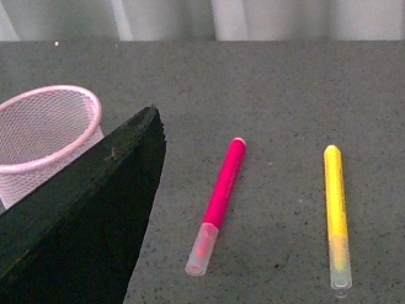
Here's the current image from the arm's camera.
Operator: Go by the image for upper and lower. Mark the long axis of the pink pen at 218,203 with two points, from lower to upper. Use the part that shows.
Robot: 193,275 and 241,138
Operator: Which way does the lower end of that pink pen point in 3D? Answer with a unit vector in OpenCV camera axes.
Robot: x=-0.29, y=0.70, z=-0.66
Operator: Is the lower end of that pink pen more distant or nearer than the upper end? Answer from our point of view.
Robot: nearer
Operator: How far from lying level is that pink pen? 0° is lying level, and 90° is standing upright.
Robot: 0 degrees
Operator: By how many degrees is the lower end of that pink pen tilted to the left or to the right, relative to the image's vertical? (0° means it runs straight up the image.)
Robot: left by 19 degrees
